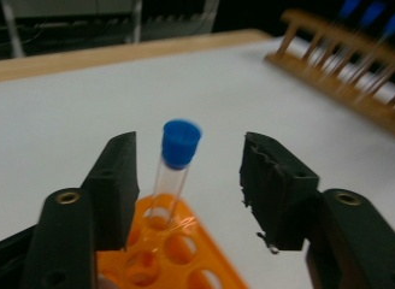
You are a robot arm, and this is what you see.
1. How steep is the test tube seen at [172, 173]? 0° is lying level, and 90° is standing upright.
89°
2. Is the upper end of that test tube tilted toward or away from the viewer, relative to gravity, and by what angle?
0°
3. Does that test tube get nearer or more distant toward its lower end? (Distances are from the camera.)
More distant
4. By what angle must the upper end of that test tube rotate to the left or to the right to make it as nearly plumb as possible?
0°
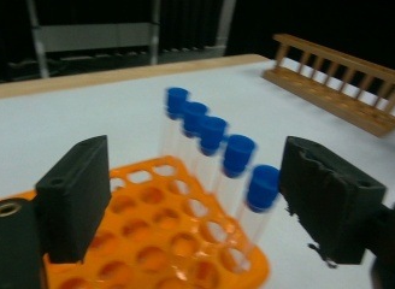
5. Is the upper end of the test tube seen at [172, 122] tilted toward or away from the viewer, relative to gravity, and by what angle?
0°
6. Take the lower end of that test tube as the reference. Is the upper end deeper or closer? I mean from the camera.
Closer
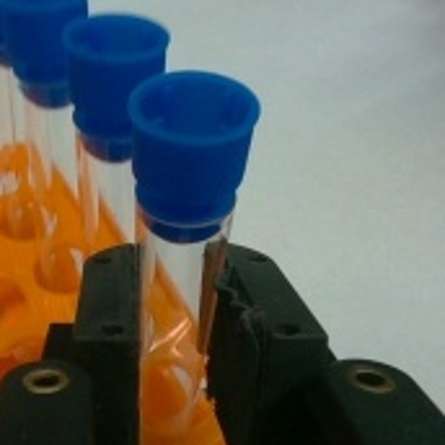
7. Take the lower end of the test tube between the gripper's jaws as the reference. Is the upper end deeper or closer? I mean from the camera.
Closer
